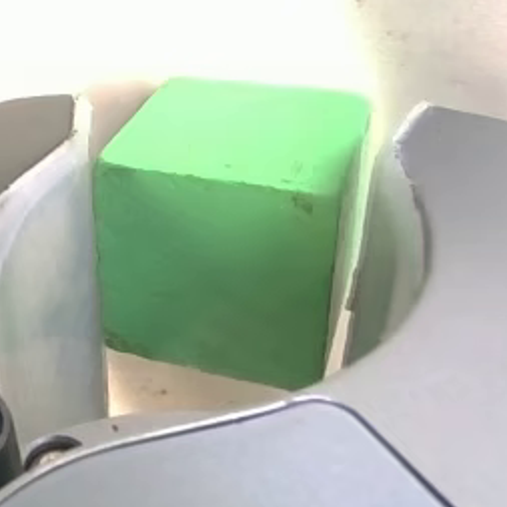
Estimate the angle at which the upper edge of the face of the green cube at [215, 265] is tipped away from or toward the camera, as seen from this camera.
Toward by 30°
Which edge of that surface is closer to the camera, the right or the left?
Right
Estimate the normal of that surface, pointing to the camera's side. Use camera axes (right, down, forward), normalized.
x=-0.23, y=0.47, z=-0.85
